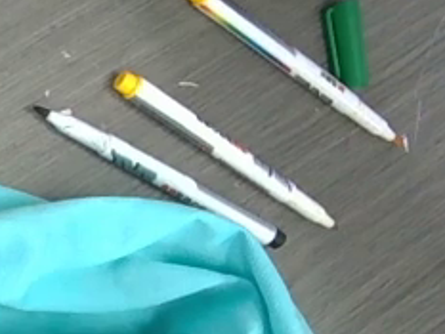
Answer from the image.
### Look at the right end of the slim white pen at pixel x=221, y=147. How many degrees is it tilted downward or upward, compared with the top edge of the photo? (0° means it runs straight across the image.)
34° down.

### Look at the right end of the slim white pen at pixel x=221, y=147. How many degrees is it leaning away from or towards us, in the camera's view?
32° away.

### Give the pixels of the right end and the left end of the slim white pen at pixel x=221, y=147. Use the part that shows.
x=334, y=225 and x=117, y=76

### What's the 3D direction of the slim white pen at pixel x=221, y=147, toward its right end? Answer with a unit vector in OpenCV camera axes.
x=0.68, y=0.51, z=0.53

